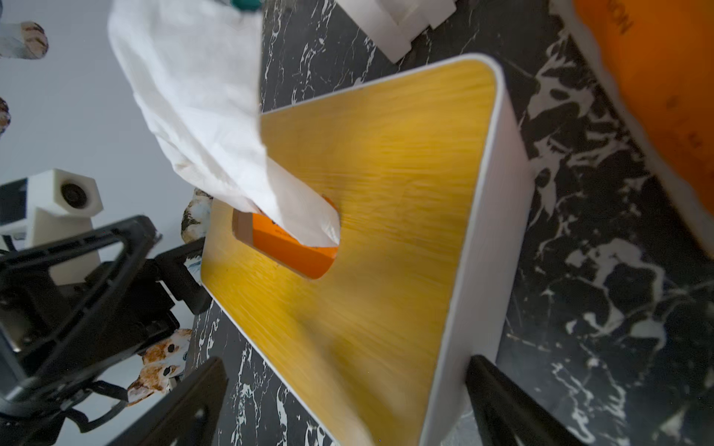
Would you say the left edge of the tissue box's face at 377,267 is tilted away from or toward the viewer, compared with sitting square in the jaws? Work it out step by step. Normal (right, down, forward): (-0.65, -0.15, -0.75)
Line between the fingertips: (1.00, 0.01, 0.03)
Result: away from the viewer
